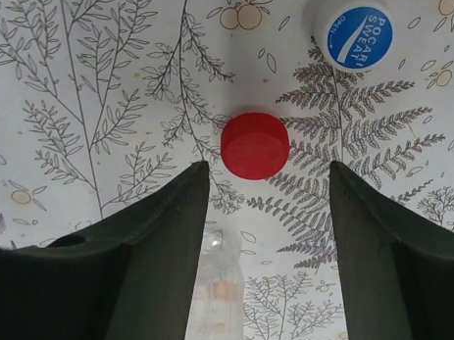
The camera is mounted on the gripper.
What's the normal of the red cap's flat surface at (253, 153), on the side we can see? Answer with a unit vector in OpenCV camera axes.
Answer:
[0.03, 0.60, -0.80]
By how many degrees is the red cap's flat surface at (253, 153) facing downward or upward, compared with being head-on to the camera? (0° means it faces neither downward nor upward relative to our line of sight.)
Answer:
35° down
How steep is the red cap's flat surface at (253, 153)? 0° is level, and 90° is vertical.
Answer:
5°
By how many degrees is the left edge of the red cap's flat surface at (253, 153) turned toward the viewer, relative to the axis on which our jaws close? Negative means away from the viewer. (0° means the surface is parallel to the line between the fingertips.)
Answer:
8
